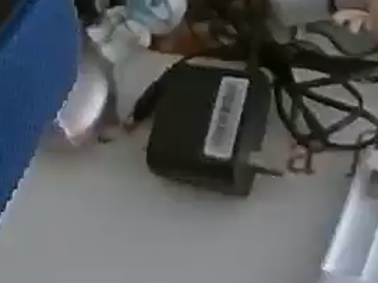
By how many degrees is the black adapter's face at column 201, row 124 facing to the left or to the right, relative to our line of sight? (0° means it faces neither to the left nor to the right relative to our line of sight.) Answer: left by 19°
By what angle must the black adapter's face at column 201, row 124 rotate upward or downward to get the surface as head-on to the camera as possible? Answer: turn it down by 24°
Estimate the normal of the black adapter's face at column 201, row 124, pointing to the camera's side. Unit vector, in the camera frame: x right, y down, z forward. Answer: x=-0.32, y=-0.38, z=-0.87
